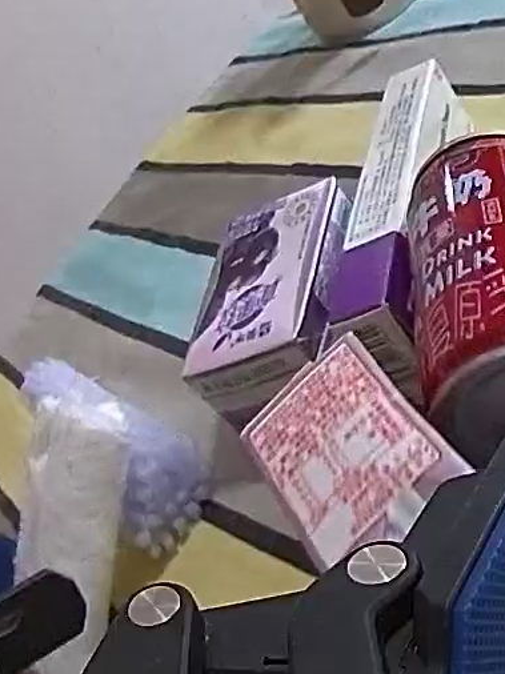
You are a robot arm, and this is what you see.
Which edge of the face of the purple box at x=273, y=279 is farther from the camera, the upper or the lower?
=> The upper edge
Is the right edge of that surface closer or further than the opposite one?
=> Closer
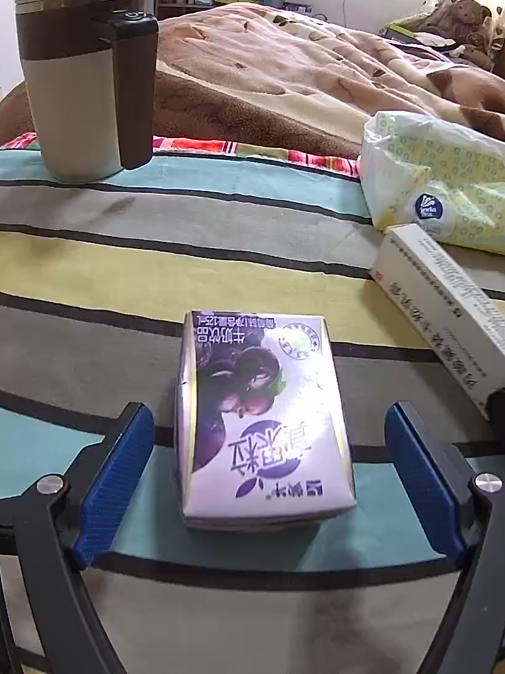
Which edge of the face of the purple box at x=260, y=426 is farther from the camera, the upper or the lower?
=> The upper edge
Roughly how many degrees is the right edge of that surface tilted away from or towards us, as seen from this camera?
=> Away from us by 8°
